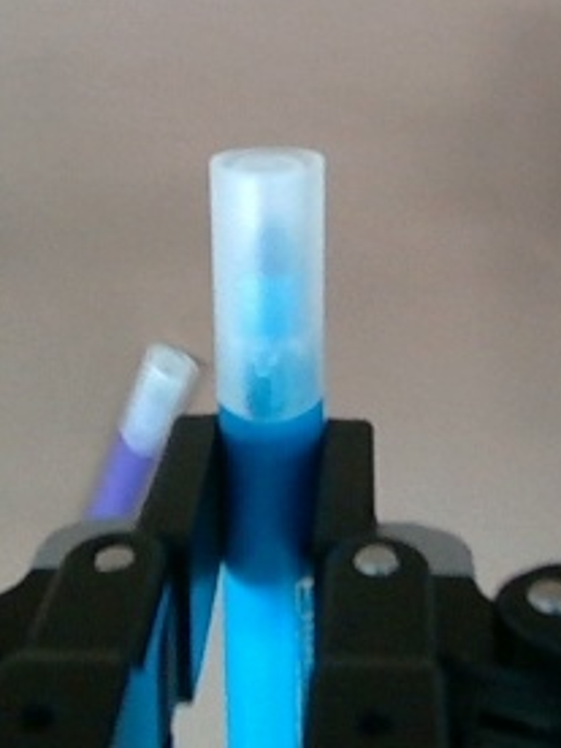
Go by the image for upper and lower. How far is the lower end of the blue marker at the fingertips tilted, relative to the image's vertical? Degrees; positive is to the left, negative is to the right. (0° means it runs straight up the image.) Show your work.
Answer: Ends: lower (x=268, y=747); upper (x=268, y=150)
Result: 0
